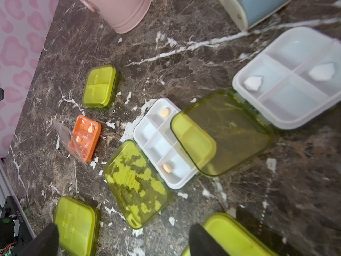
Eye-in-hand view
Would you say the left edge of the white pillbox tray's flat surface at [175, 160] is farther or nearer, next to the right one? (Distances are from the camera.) Farther.
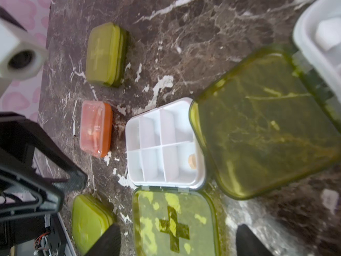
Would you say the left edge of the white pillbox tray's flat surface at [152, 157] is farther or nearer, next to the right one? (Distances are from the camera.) Farther.
